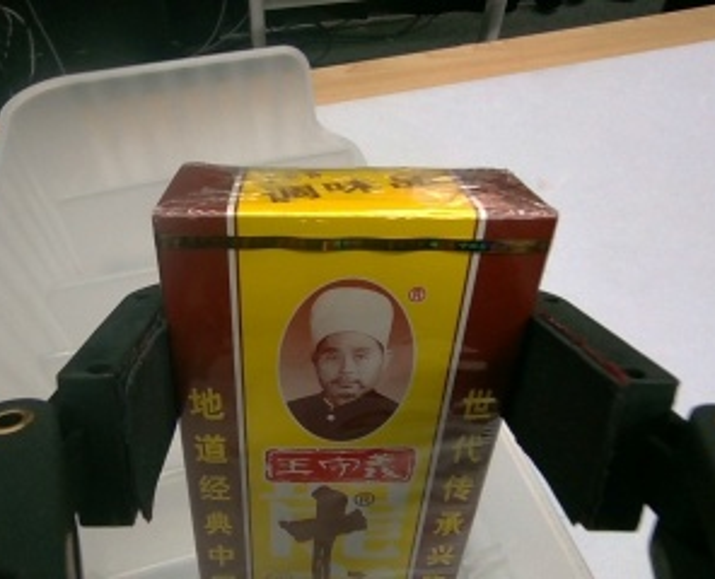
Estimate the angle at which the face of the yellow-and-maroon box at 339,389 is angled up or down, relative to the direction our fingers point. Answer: down by 7°
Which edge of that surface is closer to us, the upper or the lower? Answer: the upper edge
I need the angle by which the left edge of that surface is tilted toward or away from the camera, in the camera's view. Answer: toward the camera by 7°
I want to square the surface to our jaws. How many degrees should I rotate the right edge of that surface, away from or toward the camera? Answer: turn it toward the camera by 1°
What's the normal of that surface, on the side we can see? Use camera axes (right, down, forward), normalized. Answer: x=0.13, y=0.42, z=-0.90
